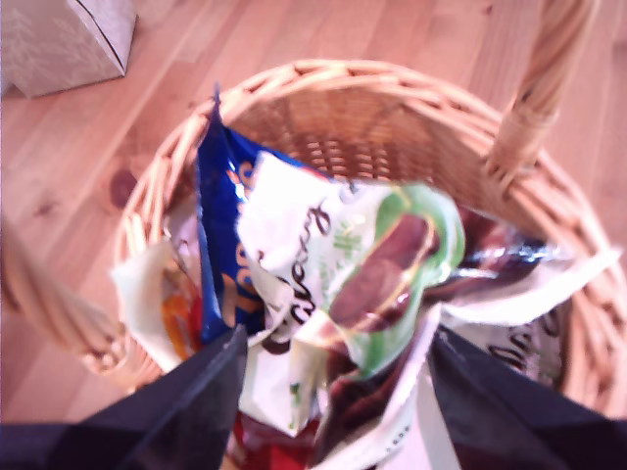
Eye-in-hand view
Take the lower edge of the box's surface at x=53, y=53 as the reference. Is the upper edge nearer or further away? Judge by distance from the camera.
Nearer
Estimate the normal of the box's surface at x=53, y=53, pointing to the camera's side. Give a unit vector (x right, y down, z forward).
[0.05, 0.88, -0.47]
